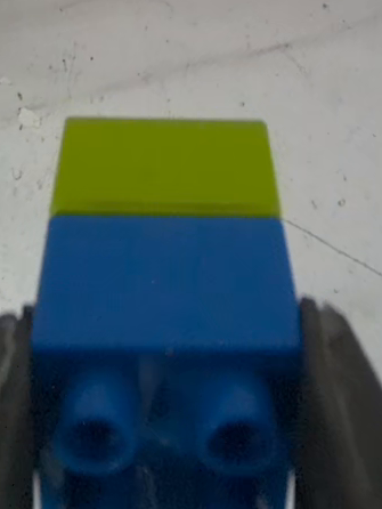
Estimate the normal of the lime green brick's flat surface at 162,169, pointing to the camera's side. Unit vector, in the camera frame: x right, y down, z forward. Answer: [0.01, -0.69, -0.73]
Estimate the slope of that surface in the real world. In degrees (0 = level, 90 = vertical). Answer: 54 deg.
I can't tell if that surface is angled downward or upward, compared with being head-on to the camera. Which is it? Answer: Up.
